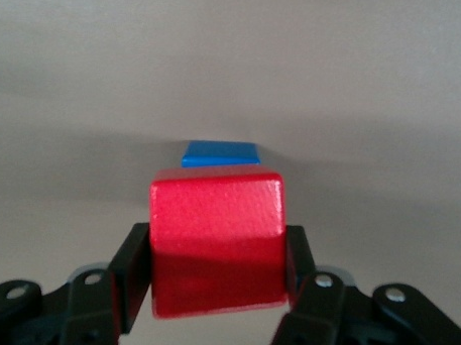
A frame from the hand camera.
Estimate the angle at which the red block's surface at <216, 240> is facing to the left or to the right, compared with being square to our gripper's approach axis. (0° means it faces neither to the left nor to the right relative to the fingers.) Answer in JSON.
{"direction": "right", "degrees": 5}
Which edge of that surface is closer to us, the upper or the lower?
upper
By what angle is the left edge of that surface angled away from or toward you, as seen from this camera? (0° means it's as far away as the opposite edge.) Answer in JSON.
{"direction": "toward", "degrees": 1}
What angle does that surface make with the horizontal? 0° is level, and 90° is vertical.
12°
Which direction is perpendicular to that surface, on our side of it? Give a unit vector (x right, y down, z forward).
[0.05, 0.11, -0.99]
